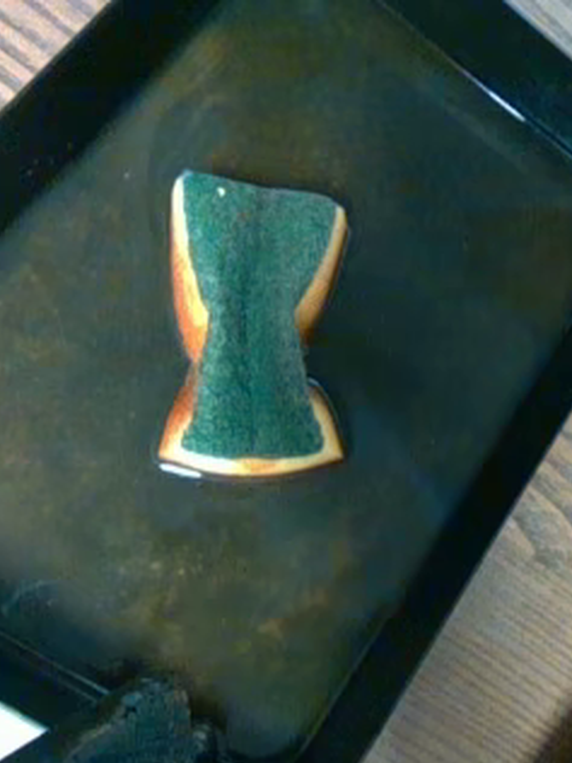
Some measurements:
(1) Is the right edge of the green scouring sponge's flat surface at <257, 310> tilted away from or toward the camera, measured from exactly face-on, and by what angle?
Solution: 2° away
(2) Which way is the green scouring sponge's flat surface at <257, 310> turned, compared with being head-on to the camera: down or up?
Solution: up
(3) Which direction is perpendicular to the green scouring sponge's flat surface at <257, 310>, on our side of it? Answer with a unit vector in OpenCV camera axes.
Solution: x=0.07, y=-0.19, z=-0.98
